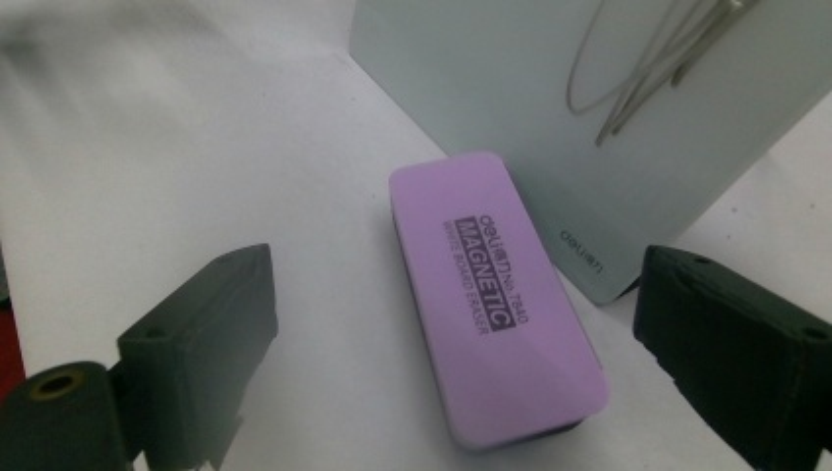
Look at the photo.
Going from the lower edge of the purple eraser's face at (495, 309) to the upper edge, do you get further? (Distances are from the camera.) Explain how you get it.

Normal (right, down, forward): (-0.04, -0.54, -0.84)
Result: Yes

